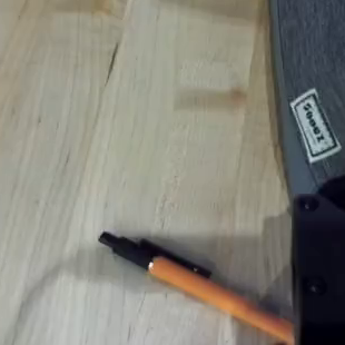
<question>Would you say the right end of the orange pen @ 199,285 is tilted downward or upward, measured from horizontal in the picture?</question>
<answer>Down.</answer>
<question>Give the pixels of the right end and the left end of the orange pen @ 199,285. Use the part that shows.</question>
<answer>295,338 and 103,231</answer>
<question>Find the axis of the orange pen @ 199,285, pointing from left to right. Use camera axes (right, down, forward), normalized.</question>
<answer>(0.84, 0.47, -0.27)</answer>
